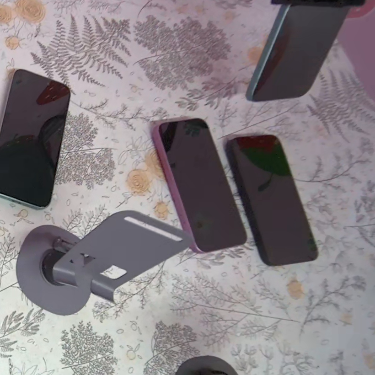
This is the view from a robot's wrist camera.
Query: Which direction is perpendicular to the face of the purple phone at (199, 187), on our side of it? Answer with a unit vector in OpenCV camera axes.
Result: [0.72, -0.27, -0.64]
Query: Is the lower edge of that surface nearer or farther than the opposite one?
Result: nearer
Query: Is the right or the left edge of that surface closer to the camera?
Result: left
